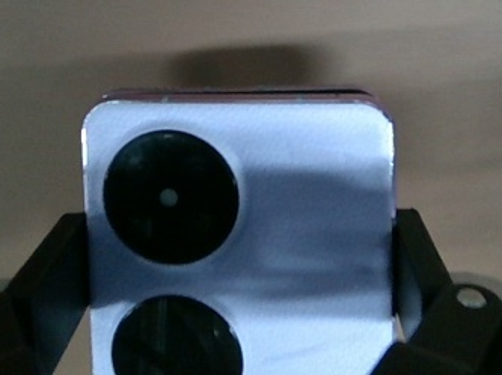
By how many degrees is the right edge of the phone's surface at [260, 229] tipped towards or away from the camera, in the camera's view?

towards by 1 deg

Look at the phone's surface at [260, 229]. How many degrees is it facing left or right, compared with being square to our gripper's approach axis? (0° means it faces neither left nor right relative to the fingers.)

right by 1 deg

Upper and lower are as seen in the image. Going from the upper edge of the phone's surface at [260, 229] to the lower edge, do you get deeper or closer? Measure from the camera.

deeper

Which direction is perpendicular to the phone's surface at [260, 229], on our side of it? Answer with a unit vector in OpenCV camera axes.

[-0.03, 0.34, -0.94]

